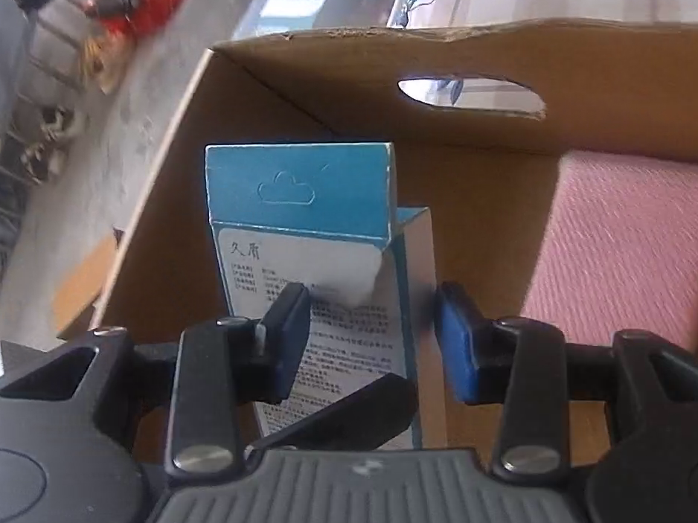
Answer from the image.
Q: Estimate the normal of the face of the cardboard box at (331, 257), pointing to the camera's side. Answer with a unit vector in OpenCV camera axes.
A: (-0.51, 0.29, -0.81)
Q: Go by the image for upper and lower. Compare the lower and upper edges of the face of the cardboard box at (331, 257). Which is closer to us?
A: Upper.
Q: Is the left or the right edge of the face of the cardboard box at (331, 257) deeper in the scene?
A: Left.
